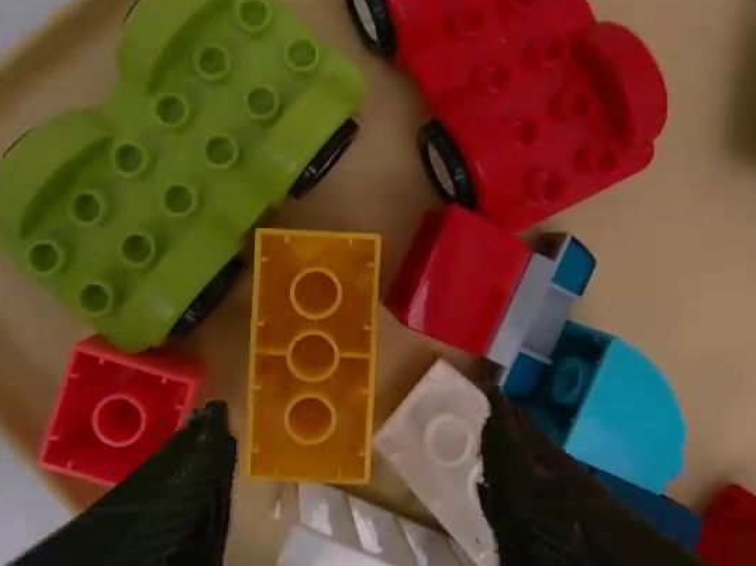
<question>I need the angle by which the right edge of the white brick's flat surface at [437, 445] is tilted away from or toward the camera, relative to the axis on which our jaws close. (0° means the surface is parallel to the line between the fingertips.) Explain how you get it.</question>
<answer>Normal (right, down, forward): x=-0.33, y=-0.26, z=-0.91
Line between the fingertips: x=1.00, y=-0.01, z=0.04
Result: 21 degrees toward the camera.</answer>
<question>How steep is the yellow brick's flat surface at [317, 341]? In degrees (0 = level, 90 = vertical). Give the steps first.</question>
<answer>Normal (right, down, forward): x=0.05, y=0.06, z=-1.00
Up: x=0.11, y=0.09, z=-0.99
Result: 4 degrees.</answer>
